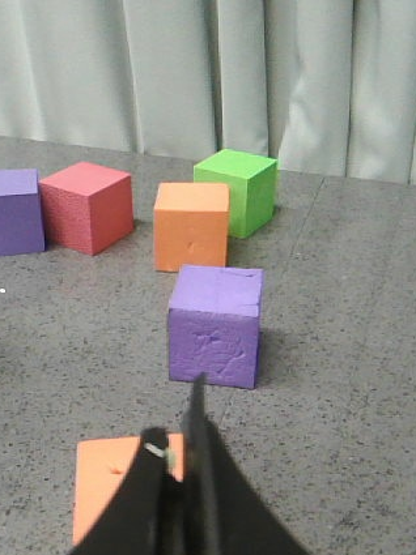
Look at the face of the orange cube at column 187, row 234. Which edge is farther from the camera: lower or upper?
the lower edge

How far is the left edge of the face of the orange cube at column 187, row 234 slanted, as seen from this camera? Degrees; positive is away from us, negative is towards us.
5

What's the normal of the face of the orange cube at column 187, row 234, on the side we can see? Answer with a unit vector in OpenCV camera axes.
(-0.05, 0.52, -0.85)

